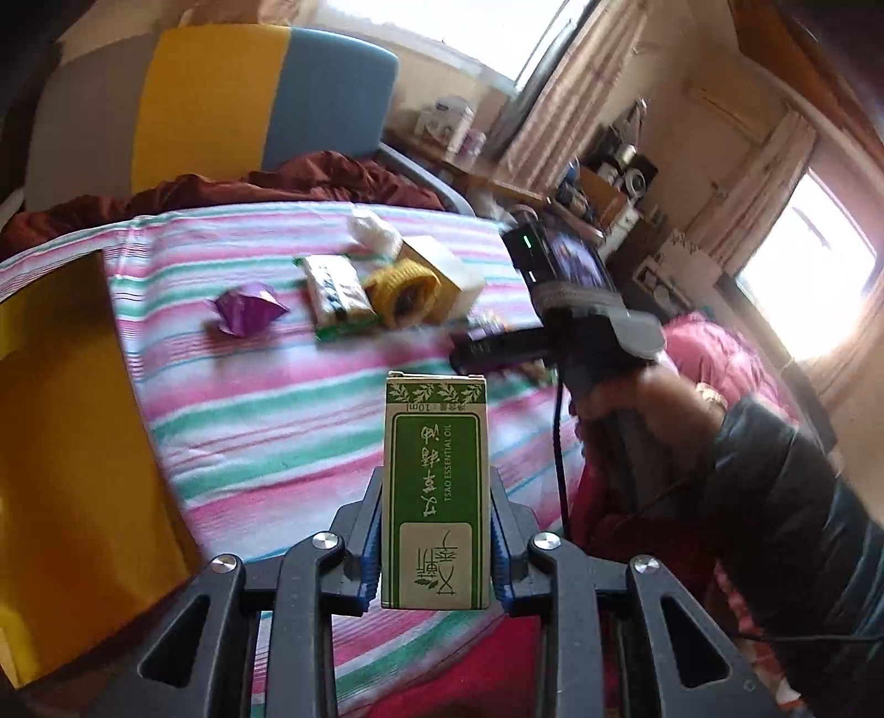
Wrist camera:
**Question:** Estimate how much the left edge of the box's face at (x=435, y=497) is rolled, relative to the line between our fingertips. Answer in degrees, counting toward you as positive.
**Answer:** 1

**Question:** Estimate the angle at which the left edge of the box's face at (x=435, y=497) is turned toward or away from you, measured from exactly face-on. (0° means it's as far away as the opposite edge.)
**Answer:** toward me by 2°

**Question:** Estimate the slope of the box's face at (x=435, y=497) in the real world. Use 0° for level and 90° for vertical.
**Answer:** 31°

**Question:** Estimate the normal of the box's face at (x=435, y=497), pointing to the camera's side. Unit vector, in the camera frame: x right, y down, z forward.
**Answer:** (0.05, -0.39, -0.92)

